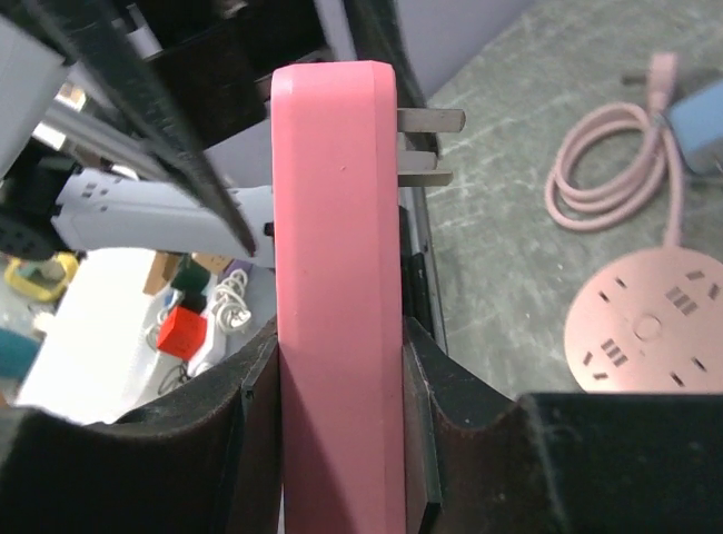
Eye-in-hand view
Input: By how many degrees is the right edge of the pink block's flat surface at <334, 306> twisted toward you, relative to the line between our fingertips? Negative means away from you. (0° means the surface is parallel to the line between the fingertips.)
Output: -3
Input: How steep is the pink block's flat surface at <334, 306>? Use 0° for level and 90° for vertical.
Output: 62 deg
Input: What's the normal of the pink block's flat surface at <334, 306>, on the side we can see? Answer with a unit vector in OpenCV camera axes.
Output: (0.03, 0.01, -1.00)
